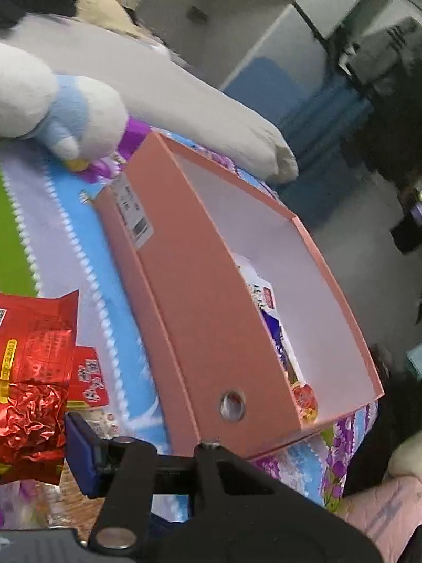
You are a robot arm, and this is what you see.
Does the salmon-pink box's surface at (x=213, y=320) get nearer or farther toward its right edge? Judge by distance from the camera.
Nearer

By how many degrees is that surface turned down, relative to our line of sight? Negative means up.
-6

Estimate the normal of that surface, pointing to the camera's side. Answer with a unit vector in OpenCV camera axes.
(-0.59, -0.15, -0.80)

